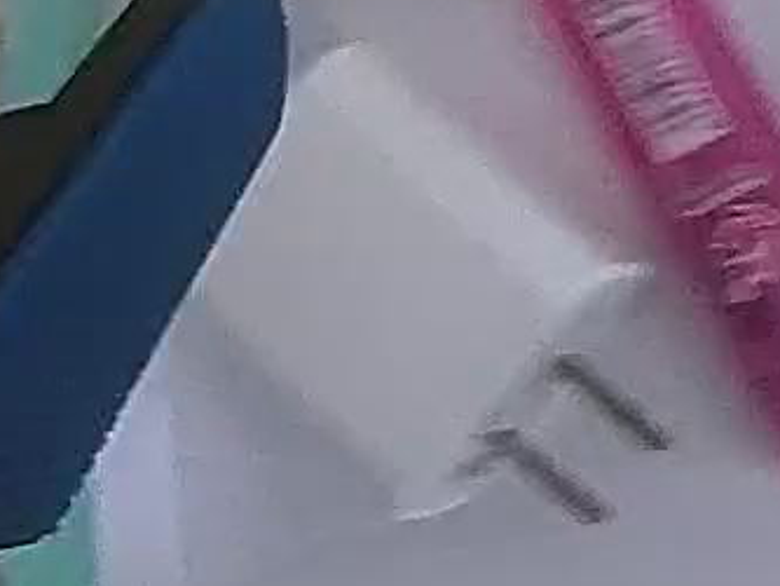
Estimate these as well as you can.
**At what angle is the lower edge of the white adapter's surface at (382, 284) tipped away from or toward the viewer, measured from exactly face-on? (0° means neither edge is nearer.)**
0 degrees

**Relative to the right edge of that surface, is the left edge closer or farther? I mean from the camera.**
Farther

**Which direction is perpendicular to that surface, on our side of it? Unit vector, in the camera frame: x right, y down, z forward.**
(-0.42, 0.01, -0.91)

